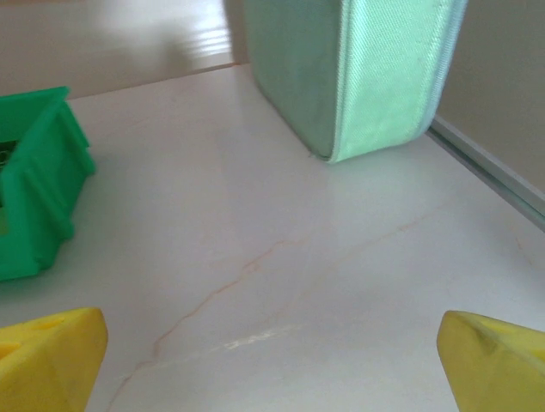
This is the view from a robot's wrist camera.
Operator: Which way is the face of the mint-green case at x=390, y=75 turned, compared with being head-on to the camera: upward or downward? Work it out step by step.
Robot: Normal (right, down, forward): x=0.35, y=0.64, z=-0.69
Result: down
